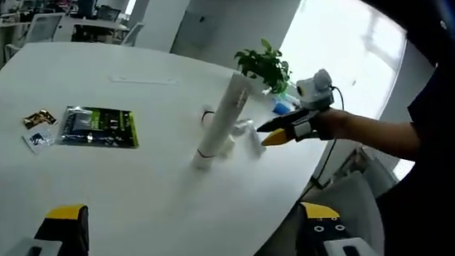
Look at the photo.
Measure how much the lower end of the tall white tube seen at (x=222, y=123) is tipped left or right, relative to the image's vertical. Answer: left by 28°
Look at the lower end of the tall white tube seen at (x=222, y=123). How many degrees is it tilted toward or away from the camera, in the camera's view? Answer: away by 24°
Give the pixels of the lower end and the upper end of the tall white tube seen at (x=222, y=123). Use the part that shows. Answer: (x=197, y=168) and (x=246, y=77)
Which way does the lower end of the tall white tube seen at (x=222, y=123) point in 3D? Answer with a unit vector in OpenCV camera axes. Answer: x=-0.45, y=0.81, z=0.39
